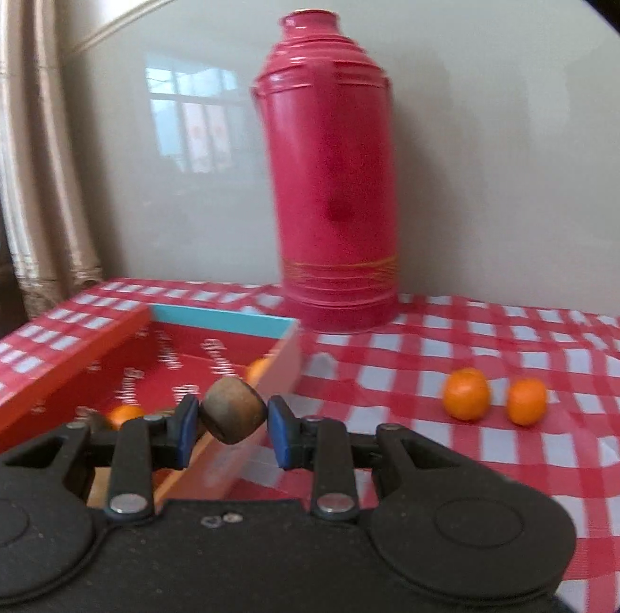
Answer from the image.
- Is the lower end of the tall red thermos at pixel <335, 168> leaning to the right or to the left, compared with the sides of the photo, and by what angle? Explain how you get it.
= Ends: lower <345, 333>; upper <307, 9>
Result: 7 deg right.
